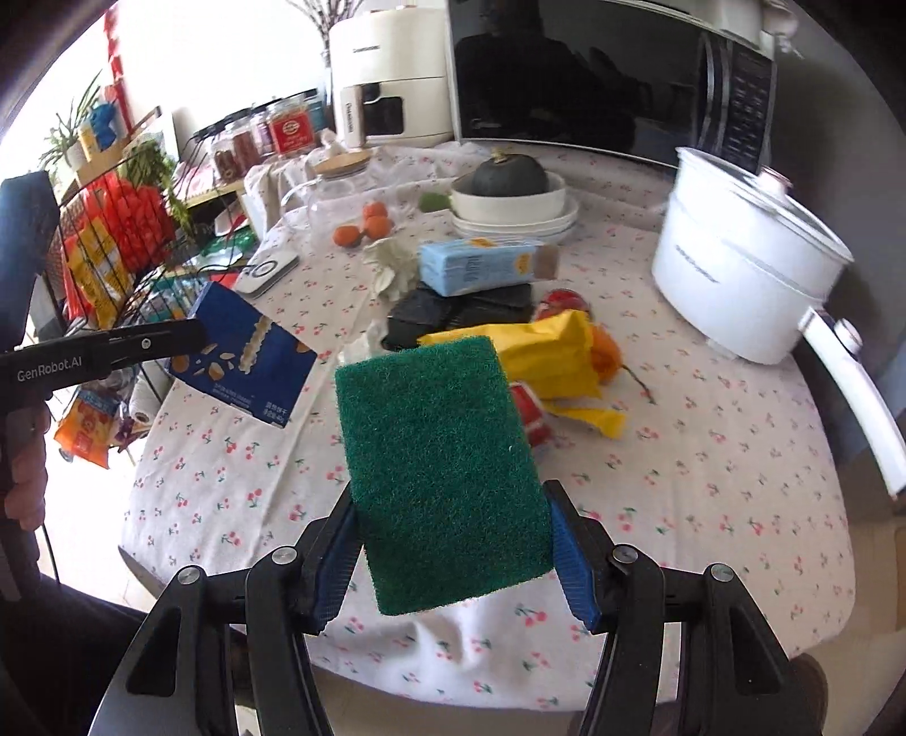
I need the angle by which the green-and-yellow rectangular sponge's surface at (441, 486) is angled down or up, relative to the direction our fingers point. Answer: 37 deg up
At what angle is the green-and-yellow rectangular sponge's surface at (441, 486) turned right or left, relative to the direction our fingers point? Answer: 1 deg right
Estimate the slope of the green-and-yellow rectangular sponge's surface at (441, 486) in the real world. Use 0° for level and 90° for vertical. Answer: 16 deg
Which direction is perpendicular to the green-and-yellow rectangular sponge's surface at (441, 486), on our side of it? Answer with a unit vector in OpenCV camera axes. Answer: x=0.01, y=-0.46, z=-0.89
